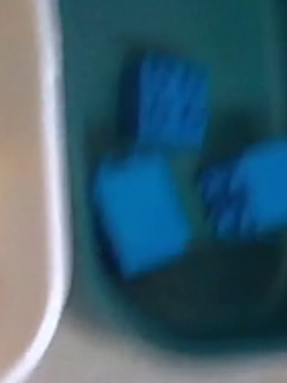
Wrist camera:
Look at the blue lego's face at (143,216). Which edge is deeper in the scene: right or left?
right

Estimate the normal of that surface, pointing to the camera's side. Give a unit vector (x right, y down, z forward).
(0.52, -0.20, -0.83)

